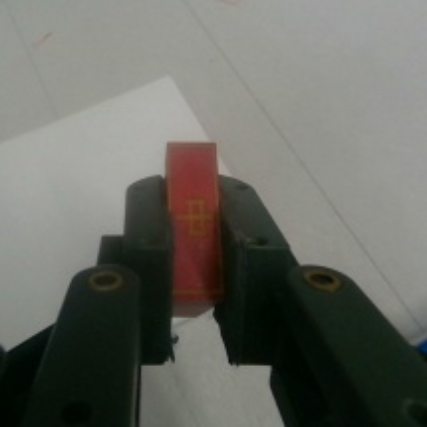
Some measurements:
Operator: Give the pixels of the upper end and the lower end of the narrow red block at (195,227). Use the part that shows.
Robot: (191,141) and (199,316)
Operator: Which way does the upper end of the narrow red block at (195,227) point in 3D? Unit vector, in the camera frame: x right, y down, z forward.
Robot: [-0.05, -0.95, 0.32]
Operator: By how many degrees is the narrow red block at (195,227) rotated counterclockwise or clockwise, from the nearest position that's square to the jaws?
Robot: 0 degrees
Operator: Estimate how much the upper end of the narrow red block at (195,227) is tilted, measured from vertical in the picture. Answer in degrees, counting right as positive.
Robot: -2
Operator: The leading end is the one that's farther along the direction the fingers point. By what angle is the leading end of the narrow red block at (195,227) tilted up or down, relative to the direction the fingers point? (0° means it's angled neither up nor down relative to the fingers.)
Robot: up by 50 degrees
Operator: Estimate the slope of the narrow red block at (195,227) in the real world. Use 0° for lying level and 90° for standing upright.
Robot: 4 degrees
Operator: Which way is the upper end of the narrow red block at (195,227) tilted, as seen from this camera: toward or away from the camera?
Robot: away from the camera
